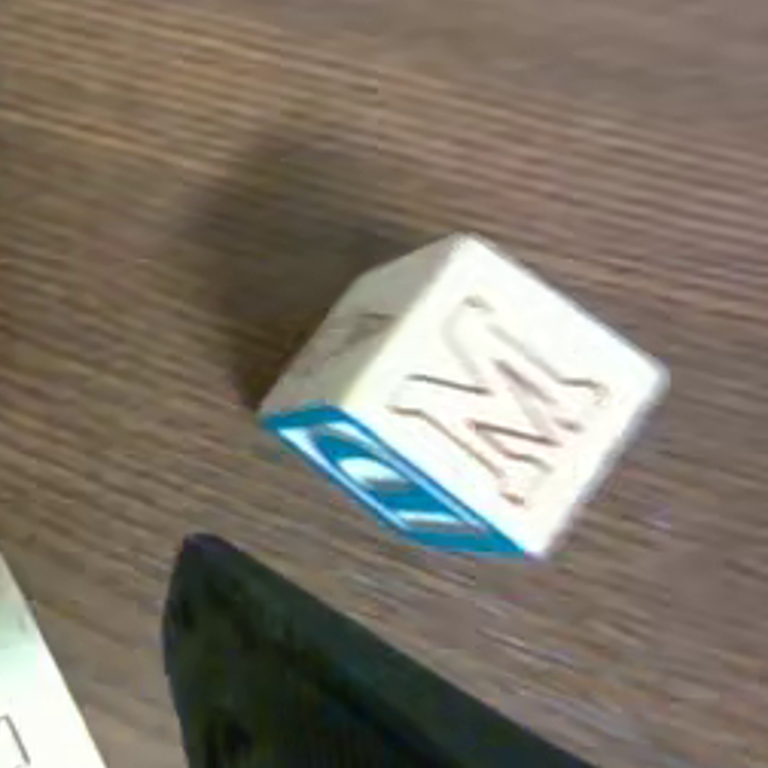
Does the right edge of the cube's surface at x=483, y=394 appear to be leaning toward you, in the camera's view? No.
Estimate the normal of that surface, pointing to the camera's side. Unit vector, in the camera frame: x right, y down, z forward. [0.44, -0.09, -0.90]
